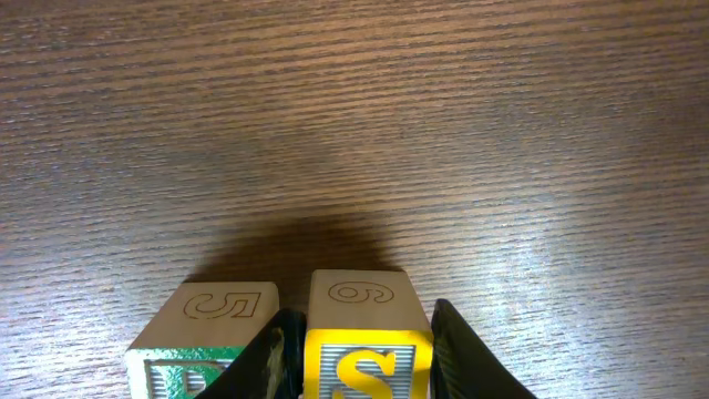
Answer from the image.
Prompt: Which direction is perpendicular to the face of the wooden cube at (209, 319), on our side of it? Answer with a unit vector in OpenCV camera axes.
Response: x=0.03, y=-0.95, z=-0.30

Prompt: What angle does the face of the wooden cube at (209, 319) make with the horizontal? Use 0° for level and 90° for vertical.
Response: 87°

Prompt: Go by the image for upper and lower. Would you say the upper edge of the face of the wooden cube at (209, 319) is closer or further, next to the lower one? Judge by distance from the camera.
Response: Further

